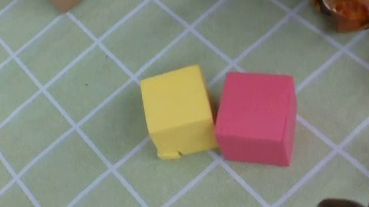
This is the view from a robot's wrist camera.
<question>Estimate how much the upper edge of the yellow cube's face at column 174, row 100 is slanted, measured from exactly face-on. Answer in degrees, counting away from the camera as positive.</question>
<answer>26</answer>
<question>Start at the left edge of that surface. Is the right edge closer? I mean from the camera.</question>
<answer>Yep.</answer>
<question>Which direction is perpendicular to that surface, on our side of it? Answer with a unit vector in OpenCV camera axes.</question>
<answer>[-0.22, -0.43, -0.88]</answer>
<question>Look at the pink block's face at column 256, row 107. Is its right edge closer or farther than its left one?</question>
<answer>Closer.</answer>
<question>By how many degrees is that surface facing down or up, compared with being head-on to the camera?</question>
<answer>27° up.</answer>
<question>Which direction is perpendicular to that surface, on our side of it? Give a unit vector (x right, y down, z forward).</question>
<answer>[-0.25, -0.45, -0.86]</answer>
